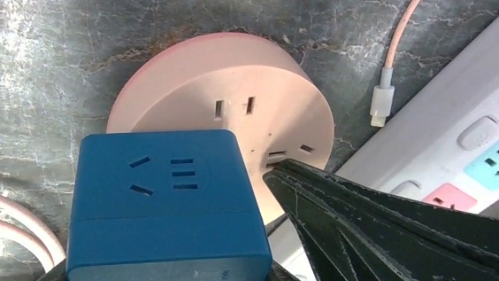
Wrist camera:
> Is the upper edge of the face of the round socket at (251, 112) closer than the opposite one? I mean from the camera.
Yes.
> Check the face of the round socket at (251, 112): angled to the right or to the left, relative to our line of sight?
Right.
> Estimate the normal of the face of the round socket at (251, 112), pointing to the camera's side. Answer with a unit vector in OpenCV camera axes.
[0.31, 0.57, -0.76]
